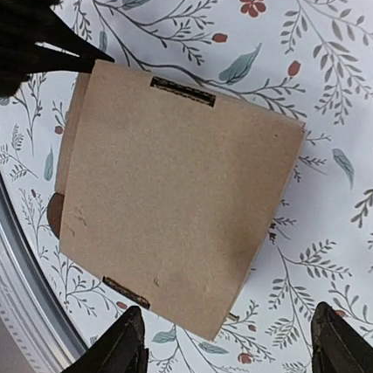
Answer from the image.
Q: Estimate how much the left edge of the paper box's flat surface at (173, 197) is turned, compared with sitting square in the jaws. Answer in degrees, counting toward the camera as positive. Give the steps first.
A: Normal (right, down, forward): (-0.39, 0.20, -0.90)
Line between the fingertips: (0.99, -0.02, -0.13)
Result: -16
